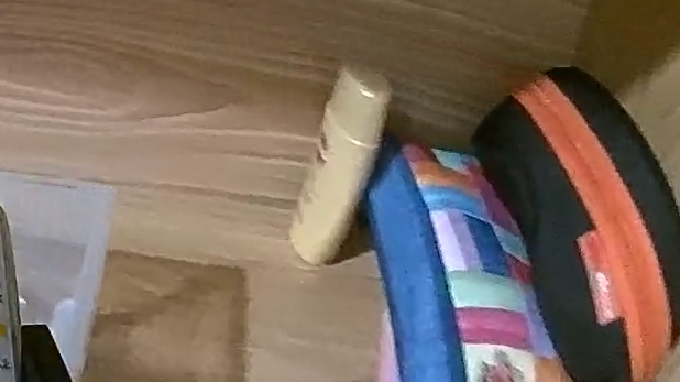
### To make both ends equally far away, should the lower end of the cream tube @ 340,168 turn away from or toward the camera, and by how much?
turn it 31° toward the camera

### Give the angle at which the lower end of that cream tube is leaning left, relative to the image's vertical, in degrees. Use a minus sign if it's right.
15

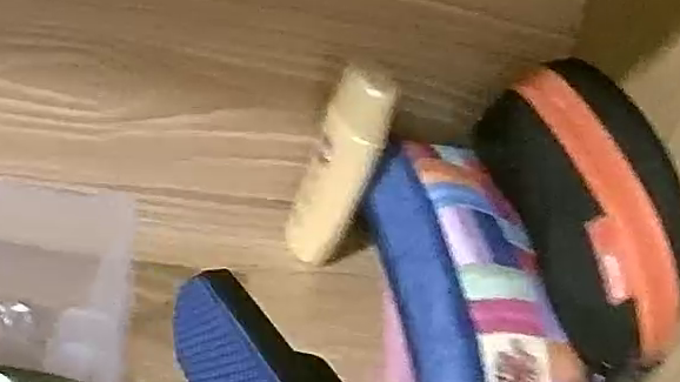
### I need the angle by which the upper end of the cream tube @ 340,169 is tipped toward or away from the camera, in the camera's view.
30° toward

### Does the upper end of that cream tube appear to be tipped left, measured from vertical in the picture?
no

